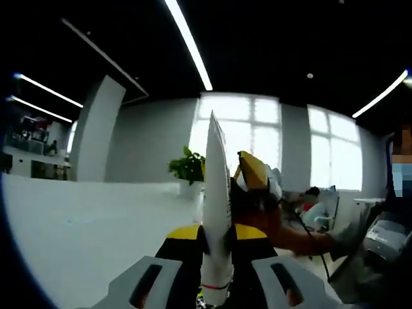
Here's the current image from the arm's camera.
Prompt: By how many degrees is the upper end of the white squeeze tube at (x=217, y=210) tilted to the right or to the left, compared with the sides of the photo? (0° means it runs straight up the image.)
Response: left by 1°

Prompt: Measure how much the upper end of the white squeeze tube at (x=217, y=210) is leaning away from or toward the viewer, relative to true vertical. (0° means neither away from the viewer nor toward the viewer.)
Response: away by 11°

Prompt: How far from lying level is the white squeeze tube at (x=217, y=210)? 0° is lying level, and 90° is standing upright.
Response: 76°

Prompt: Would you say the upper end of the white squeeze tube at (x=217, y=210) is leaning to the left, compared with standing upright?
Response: yes

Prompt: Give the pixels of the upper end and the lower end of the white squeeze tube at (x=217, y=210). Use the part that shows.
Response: (x=214, y=112) and (x=218, y=305)

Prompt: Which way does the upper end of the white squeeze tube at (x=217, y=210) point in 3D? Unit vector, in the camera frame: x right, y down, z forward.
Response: (0.00, -0.94, 0.35)

